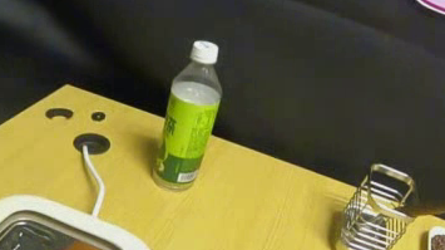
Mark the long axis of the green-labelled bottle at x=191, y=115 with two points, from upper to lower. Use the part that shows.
x=205, y=41 and x=173, y=188
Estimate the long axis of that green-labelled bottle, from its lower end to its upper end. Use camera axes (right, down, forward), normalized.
(0.21, -0.91, -0.35)
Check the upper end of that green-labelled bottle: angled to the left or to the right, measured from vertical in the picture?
right
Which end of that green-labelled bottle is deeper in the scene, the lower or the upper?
lower
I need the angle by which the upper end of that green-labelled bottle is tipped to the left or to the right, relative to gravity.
1 degree left
